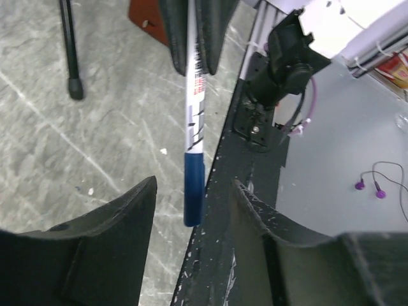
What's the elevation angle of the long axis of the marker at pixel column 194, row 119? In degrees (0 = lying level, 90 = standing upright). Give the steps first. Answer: Ends: lower column 195, row 226; upper column 193, row 0
Axis, upper to lower (right, down, forward): [0.00, 0.99, 0.15]
Up: [0.39, -0.36, -0.85]
Result: 29 deg
